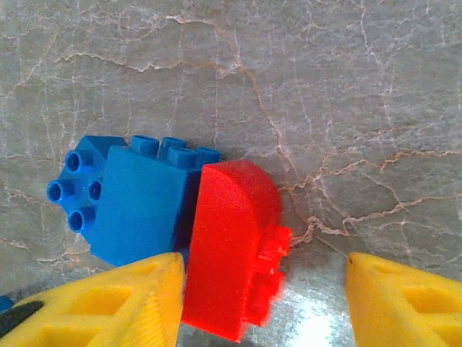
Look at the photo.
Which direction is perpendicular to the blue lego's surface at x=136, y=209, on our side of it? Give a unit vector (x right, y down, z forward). (-0.46, 0.06, -0.89)
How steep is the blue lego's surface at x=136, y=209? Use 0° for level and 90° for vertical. 0 degrees
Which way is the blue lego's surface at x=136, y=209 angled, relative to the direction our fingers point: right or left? left
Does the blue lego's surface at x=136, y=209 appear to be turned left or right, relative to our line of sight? left
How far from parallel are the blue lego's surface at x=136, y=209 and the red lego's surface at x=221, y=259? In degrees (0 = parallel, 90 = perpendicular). 8 degrees
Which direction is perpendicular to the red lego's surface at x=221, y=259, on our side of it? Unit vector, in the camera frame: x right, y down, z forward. (-0.34, 0.12, -0.93)
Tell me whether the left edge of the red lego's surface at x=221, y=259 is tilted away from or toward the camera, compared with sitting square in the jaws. away from the camera
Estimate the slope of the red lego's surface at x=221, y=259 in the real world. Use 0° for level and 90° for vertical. 8 degrees
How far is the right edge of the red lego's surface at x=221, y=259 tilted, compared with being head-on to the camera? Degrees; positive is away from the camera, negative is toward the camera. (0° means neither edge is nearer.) -23
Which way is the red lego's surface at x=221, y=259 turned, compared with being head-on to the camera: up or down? down
